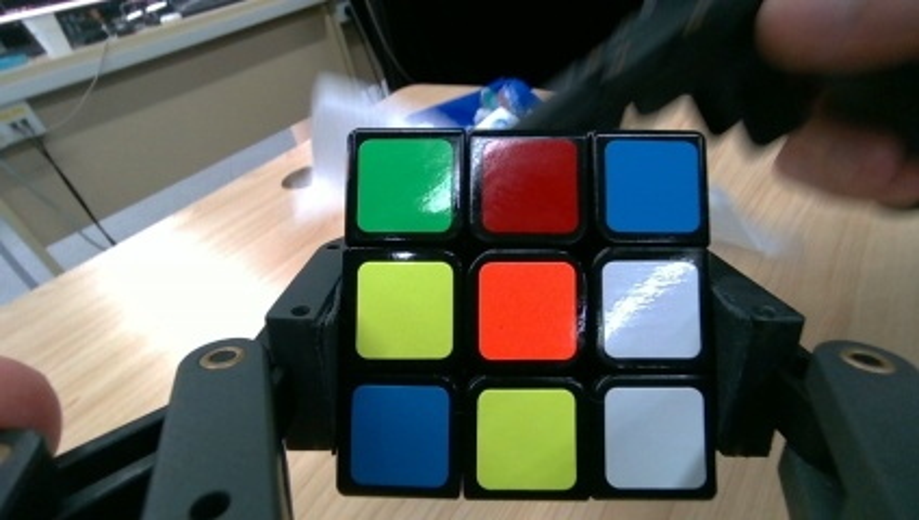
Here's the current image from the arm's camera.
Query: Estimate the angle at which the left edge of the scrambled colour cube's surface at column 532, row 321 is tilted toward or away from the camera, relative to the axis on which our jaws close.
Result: 2 deg away
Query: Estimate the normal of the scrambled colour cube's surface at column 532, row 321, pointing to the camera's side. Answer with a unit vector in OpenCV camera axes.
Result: (-0.03, -0.12, -0.99)
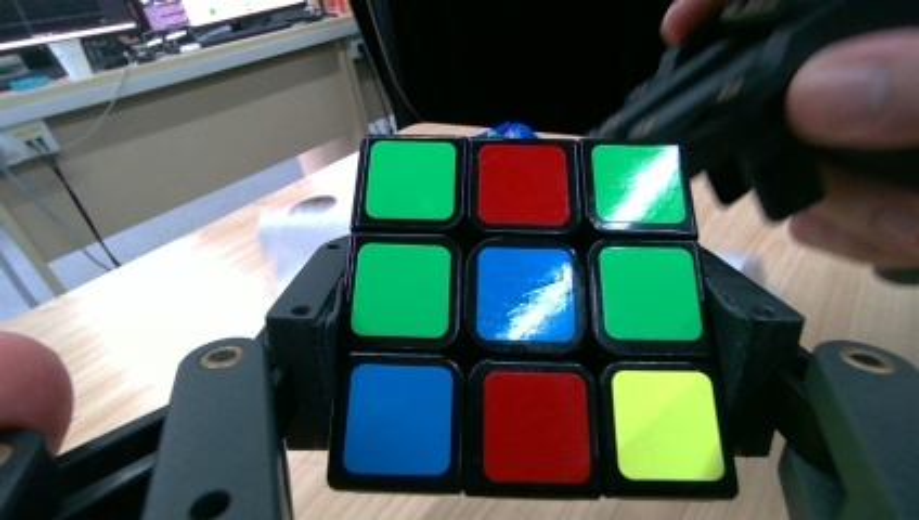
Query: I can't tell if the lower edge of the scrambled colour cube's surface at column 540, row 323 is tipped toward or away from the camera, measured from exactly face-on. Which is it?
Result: toward
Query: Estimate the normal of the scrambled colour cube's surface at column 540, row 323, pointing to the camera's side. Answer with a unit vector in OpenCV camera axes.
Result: (-0.03, -0.40, -0.92)
